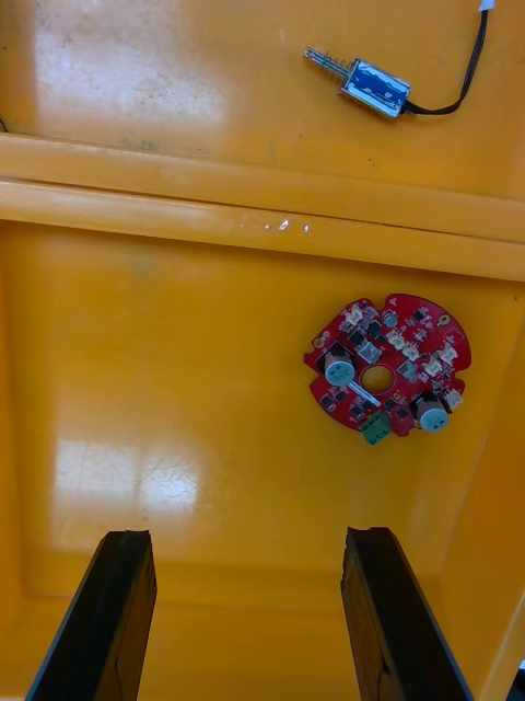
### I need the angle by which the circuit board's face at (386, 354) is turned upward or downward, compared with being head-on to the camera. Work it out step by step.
Normal (right, down, forward): x=-0.06, y=0.46, z=-0.89
Result: 28° down.

